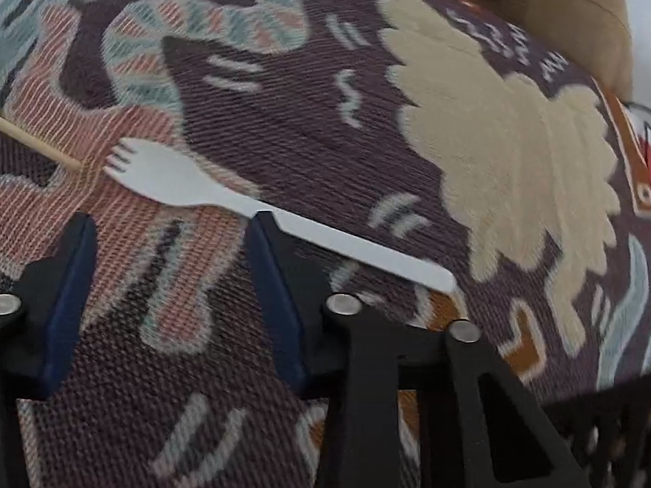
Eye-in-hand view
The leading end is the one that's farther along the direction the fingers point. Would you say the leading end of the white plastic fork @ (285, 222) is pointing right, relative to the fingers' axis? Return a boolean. false
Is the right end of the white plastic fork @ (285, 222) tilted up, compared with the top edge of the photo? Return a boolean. false
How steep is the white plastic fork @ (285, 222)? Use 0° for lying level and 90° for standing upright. 3 deg
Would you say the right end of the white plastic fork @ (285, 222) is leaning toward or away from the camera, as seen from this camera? away from the camera
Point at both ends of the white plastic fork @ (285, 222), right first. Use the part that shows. (459, 284) and (111, 152)
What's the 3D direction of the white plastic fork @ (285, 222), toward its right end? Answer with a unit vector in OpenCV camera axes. (0.90, 0.34, 0.27)
